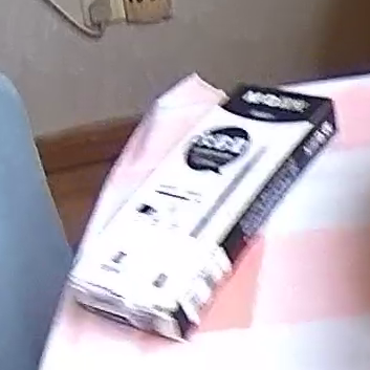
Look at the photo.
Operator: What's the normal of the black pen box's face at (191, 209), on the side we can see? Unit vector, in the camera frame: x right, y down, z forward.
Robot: x=-0.27, y=-0.77, z=-0.58
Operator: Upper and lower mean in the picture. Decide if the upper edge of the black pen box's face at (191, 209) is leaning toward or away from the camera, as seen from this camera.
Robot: Away from the camera.
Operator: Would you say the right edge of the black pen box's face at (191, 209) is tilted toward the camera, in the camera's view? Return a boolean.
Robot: True
